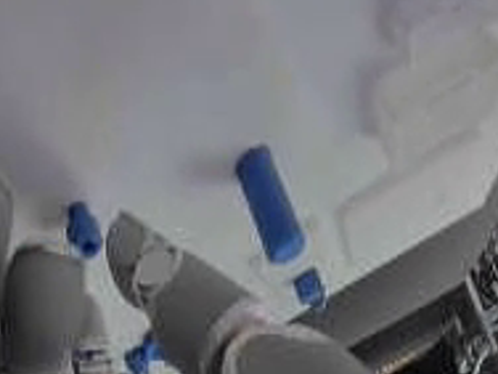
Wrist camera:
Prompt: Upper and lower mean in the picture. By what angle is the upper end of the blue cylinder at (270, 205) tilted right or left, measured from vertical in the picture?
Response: 21 deg left

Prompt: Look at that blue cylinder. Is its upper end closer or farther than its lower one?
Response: Farther

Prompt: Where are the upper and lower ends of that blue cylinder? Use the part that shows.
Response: (249, 150) and (290, 259)

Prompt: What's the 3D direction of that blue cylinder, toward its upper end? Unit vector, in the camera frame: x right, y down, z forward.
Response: (-0.35, -0.77, 0.53)

